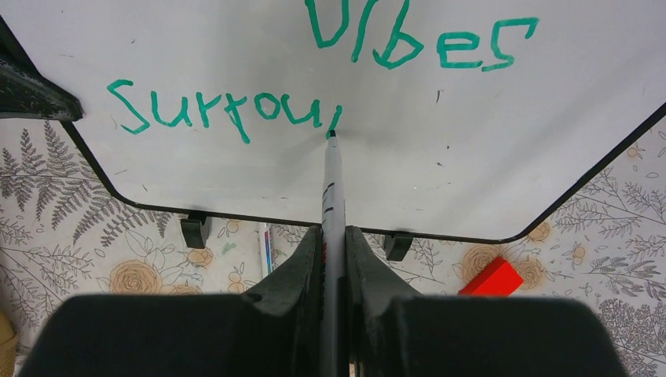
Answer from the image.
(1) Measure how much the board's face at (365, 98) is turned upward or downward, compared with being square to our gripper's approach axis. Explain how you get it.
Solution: Normal (right, down, forward): (-0.05, 0.79, -0.61)
Fingers: (0.01, -0.76, 0.65)
Result: 3 degrees downward
